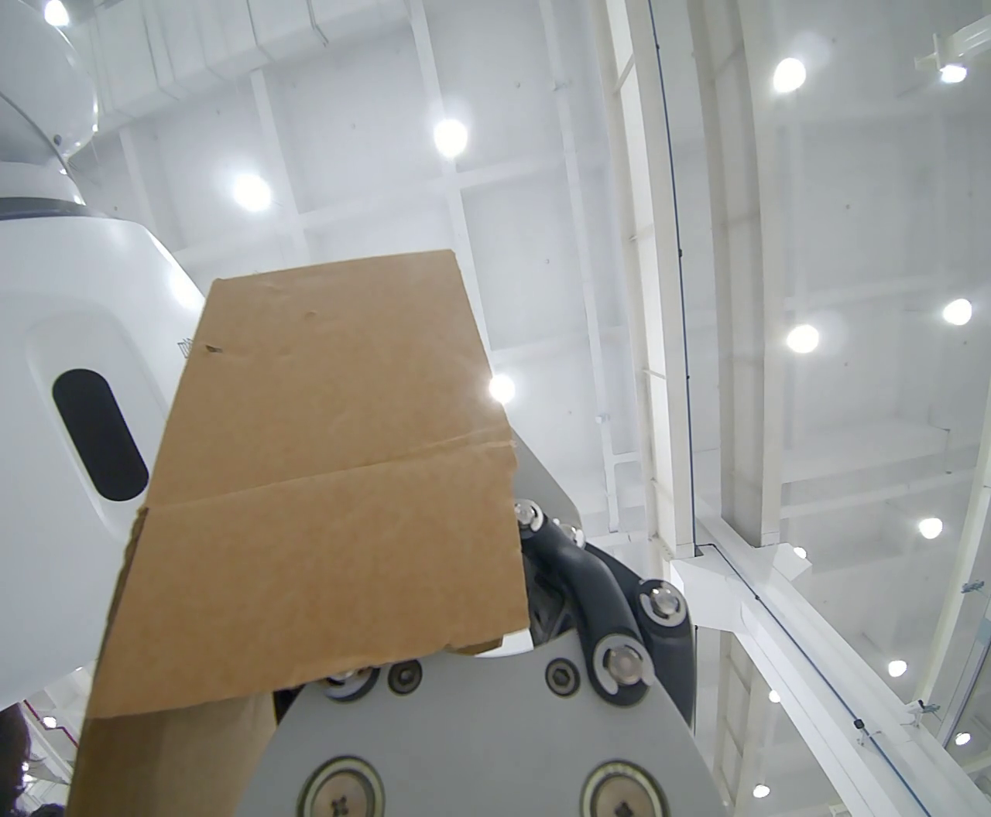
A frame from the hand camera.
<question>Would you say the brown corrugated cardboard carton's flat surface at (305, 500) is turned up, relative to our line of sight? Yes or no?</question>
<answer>yes</answer>
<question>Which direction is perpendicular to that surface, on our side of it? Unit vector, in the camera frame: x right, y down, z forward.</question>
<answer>[0.07, -0.58, -0.81]</answer>
